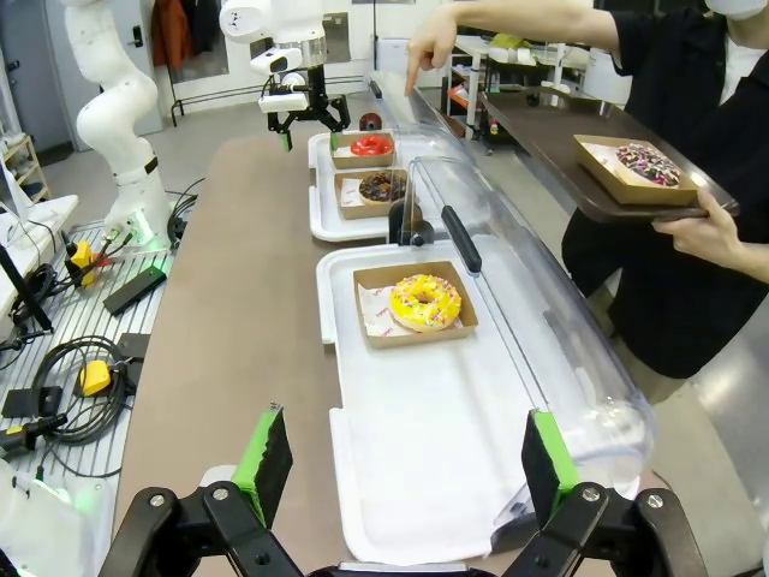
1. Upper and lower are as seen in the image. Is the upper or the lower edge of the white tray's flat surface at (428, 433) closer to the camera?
Lower.
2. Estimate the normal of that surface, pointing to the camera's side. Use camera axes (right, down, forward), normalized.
(0.00, -0.74, -0.67)
